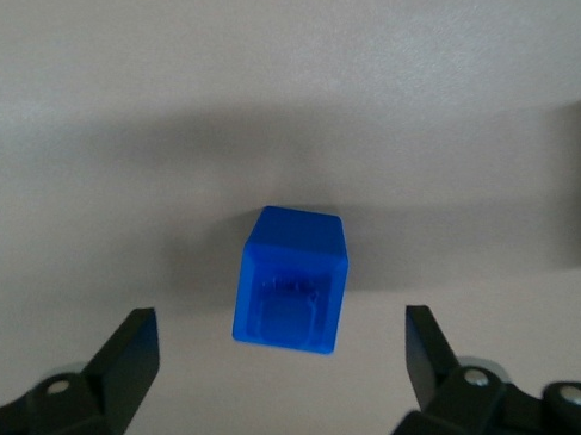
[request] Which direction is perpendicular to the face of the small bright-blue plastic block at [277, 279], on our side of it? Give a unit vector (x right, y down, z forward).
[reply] (-0.09, 0.16, -0.98)
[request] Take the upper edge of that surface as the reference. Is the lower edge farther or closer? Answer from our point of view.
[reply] Farther
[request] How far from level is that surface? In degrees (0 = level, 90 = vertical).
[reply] 5°
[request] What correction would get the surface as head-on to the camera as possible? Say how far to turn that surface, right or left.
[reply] Turn it 7° right
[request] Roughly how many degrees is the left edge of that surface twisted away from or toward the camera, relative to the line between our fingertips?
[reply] 2° away from the camera
